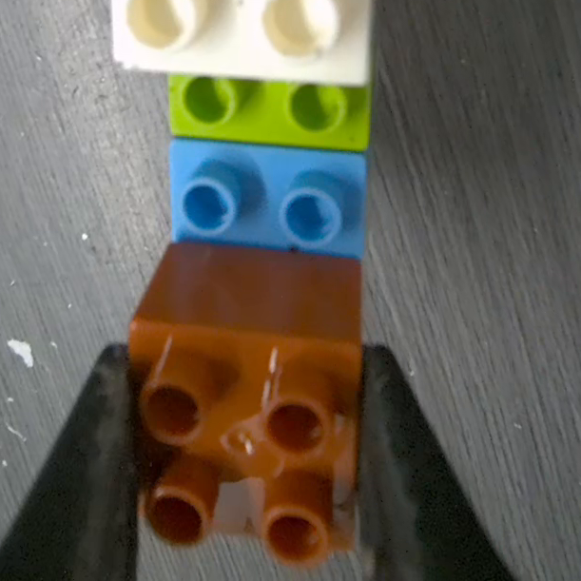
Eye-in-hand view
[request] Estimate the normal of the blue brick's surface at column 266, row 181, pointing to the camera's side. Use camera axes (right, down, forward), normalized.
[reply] (-0.11, 0.61, -0.78)
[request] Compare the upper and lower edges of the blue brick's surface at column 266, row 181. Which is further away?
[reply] lower
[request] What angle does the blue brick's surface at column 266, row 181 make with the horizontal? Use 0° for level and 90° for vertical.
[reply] 6 deg
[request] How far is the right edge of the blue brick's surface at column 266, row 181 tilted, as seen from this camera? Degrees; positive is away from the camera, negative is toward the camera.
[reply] -10
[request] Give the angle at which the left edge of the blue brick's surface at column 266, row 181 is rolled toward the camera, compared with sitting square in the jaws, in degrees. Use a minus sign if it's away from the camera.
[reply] -7
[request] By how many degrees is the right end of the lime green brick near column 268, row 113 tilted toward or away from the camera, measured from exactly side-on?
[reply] toward by 5 deg
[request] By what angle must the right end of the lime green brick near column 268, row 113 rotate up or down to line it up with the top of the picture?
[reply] turn it up by 7 deg
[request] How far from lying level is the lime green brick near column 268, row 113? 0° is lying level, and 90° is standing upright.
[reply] 7 deg
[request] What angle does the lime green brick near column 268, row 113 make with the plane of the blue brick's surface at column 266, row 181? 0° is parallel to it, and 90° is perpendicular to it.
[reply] 2 deg
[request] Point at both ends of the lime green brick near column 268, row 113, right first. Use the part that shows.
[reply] column 370, row 125 and column 167, row 102
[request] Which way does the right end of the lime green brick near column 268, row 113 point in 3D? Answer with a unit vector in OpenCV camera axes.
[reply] (0.99, 0.11, -0.02)
